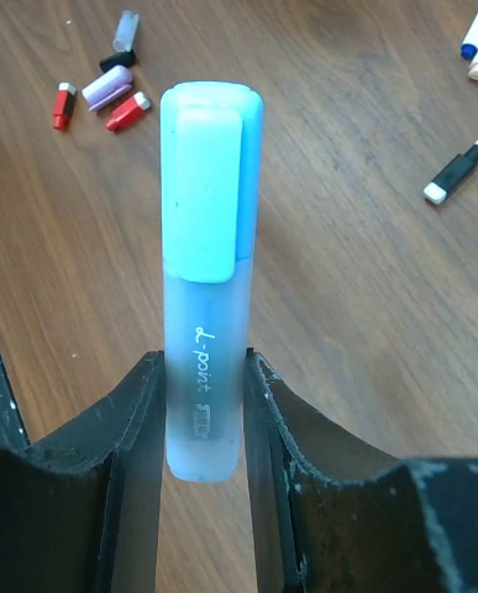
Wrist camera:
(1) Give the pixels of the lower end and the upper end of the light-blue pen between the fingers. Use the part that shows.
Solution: (201, 482) and (212, 81)
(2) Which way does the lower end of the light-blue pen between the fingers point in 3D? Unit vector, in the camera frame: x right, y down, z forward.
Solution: x=-0.06, y=0.89, z=0.45
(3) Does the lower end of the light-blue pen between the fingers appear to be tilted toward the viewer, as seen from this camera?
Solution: no
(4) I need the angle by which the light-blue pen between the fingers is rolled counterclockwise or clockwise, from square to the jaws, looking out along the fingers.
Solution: 2 deg CW
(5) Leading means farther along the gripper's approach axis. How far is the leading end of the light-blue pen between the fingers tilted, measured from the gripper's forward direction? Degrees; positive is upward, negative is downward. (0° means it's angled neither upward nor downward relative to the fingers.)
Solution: 68
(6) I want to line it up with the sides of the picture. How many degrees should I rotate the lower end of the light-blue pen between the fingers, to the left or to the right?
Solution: turn it 2 deg right
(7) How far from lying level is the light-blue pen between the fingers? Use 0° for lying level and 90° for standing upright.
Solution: 33 deg
